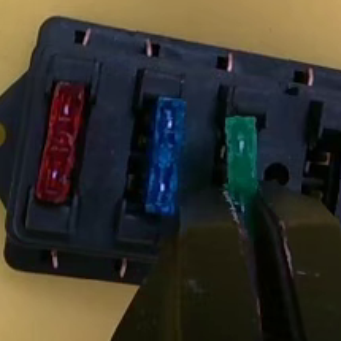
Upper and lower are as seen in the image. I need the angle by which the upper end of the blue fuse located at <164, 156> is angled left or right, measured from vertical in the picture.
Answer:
7° right.
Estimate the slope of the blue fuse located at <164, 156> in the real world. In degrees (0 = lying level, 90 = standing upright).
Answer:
0°.
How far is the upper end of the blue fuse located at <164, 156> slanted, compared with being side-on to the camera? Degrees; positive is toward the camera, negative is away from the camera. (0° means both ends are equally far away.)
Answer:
1
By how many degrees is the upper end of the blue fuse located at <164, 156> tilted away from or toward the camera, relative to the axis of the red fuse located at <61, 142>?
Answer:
5° toward the camera.
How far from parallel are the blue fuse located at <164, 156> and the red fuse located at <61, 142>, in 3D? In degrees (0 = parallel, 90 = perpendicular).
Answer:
6°.
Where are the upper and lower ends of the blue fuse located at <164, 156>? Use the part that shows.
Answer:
<171, 98> and <157, 214>
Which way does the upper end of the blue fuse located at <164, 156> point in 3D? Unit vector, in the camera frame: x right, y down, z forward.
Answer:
(0.12, -0.99, -0.03)
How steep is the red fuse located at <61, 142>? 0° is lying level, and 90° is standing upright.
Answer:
4°.
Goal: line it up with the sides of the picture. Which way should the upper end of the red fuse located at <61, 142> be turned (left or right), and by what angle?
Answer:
Turn it 10° left.
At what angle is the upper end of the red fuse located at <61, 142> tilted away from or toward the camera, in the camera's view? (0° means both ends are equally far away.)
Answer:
4° away from the camera.
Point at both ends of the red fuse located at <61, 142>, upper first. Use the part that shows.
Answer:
<71, 82> and <50, 202>
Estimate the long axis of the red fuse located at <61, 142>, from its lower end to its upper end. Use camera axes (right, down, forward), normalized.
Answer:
(0.15, -0.99, 0.06)
